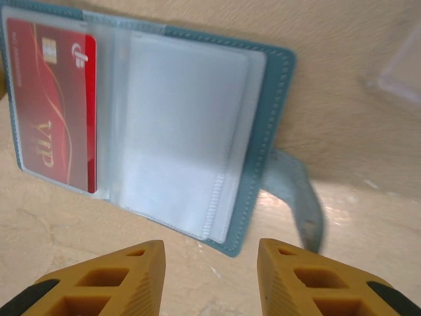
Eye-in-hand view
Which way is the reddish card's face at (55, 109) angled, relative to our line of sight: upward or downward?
Downward.
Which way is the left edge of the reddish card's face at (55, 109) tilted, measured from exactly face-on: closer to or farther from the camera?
Farther from the camera.
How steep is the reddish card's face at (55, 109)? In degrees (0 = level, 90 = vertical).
4°.
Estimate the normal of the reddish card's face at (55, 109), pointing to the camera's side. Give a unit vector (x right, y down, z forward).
x=-0.31, y=0.33, z=-0.89
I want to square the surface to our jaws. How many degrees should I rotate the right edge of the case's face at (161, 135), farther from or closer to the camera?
Turn it 14° farther from the camera.
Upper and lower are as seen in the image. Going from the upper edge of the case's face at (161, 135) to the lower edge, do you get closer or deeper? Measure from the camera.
Deeper.
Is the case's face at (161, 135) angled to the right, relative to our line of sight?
Nope.
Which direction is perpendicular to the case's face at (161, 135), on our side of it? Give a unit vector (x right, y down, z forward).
x=-0.26, y=0.28, z=-0.92
